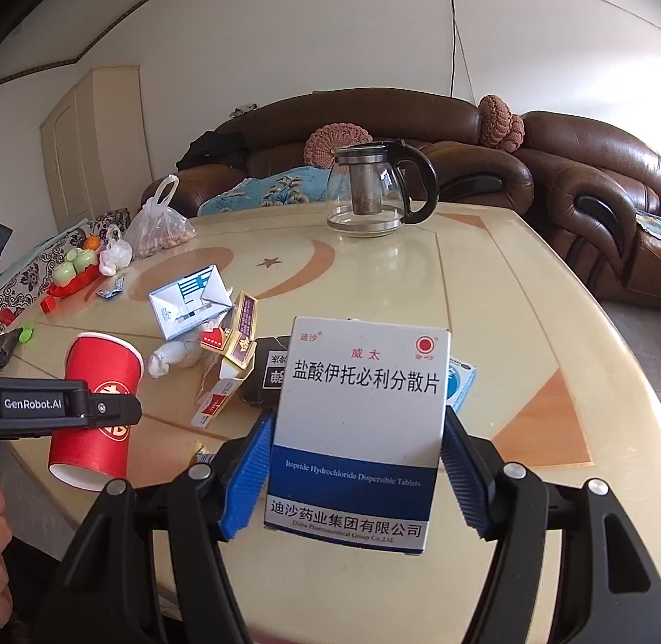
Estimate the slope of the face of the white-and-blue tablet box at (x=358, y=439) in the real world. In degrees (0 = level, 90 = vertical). 35°
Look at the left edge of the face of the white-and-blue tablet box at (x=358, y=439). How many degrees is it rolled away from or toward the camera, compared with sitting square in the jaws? 6° away from the camera
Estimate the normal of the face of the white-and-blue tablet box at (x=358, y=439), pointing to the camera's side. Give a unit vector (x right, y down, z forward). (-0.19, -0.34, -0.92)
